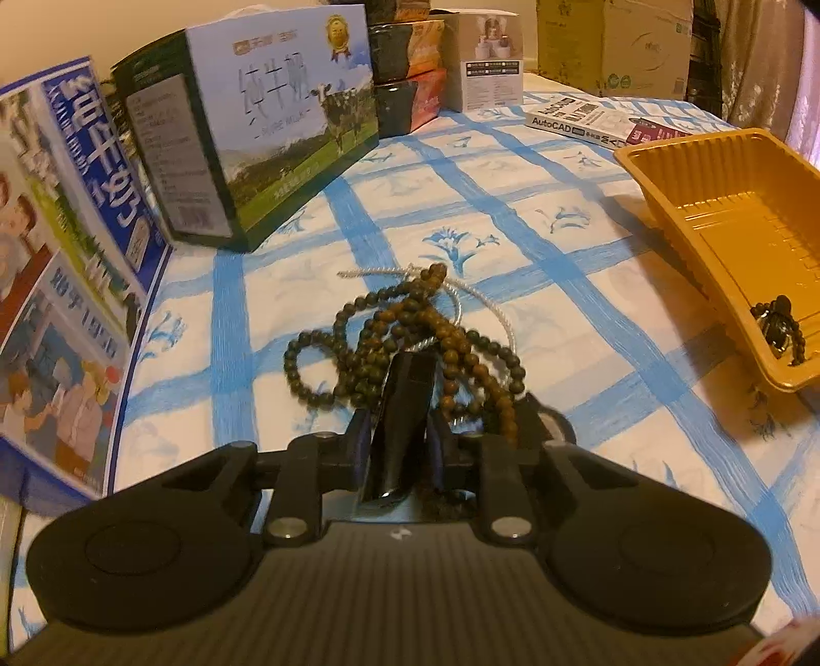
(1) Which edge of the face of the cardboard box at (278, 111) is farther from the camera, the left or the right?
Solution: the right edge
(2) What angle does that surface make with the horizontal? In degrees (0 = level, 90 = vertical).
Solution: 90°
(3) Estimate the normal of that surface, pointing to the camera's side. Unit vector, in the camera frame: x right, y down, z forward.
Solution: [0.93, 0.22, -0.30]
